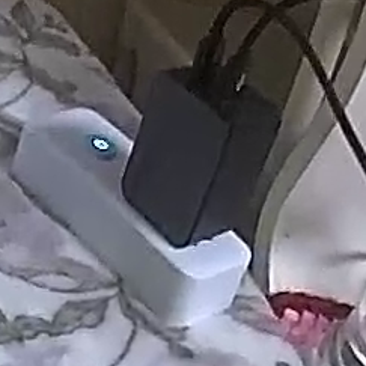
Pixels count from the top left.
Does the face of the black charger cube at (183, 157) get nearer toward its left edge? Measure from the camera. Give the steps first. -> Normal (right, down, forward): x=-0.62, y=0.22, z=-0.75
Result: No
